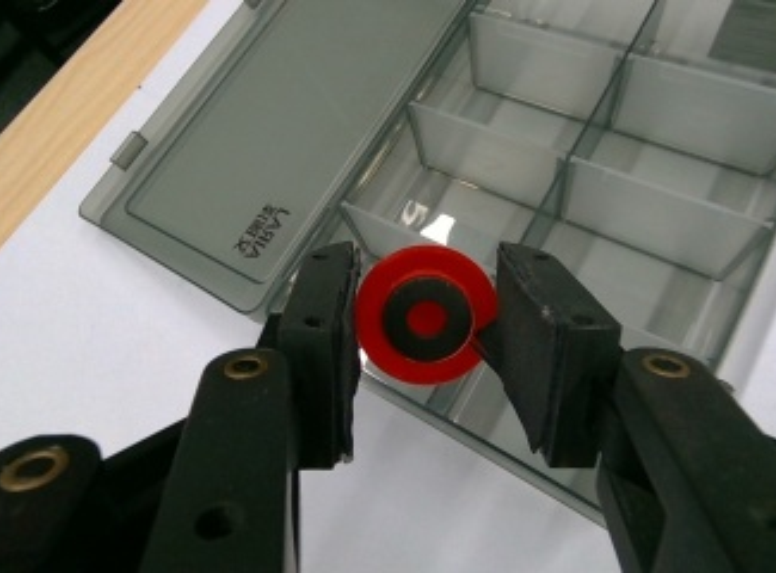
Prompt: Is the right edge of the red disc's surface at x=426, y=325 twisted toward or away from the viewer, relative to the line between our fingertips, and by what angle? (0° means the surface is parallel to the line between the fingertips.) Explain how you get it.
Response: Normal (right, down, forward): x=0.00, y=-0.08, z=-1.00
Line between the fingertips: x=1.00, y=0.00, z=-0.01
Result: 0°

